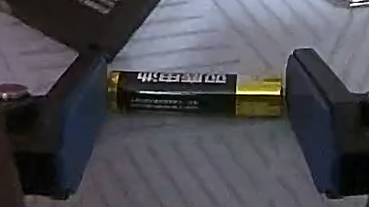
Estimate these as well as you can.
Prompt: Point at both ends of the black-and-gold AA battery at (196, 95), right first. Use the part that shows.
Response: (284, 99) and (108, 89)

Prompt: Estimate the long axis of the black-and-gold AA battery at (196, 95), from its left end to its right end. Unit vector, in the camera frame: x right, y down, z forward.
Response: [0.99, 0.06, -0.13]

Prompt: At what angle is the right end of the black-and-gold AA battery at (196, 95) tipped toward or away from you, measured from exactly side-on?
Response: 7° toward

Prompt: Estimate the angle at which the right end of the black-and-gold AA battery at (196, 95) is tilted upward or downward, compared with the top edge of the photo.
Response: 3° down

